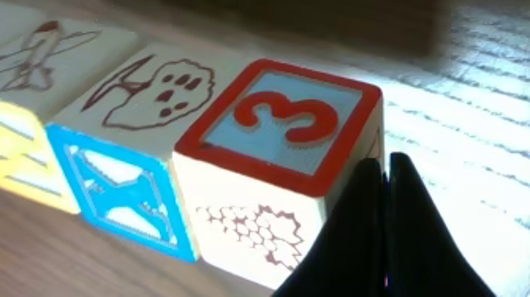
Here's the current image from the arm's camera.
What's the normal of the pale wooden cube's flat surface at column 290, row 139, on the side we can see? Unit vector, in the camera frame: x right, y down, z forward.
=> (-0.17, -0.68, -0.71)
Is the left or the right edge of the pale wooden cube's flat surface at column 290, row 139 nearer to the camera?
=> Right
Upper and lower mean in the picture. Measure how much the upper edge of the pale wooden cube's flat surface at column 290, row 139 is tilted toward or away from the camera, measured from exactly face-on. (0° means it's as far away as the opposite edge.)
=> Away by 44 deg
